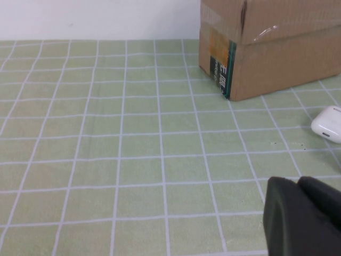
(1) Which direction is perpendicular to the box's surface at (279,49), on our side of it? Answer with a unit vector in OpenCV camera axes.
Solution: (0.37, 0.62, -0.69)
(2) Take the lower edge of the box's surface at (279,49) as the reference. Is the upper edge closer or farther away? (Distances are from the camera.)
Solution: Closer.
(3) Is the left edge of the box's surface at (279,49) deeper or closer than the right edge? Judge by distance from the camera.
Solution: Closer.
